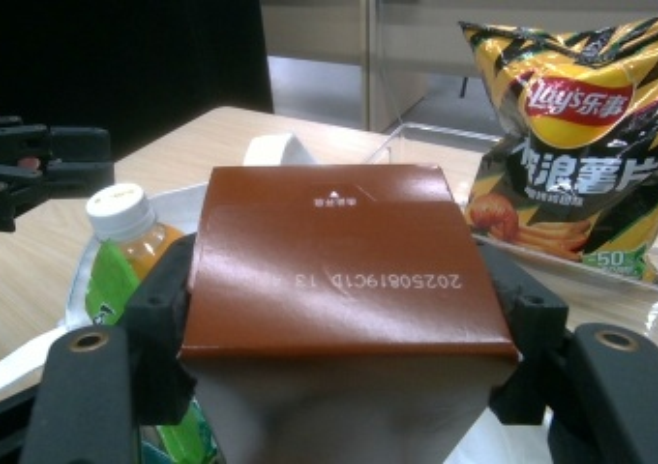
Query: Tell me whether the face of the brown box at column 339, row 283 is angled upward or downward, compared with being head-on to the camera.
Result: Upward.
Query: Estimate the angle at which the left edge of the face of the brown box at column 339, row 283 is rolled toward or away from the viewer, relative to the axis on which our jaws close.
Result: Away from the viewer by 1°.
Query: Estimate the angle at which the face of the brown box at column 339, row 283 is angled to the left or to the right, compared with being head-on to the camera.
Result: To the right by 6°.
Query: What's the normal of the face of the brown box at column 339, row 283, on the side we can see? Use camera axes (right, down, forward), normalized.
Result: x=0.06, y=-0.71, z=-0.71
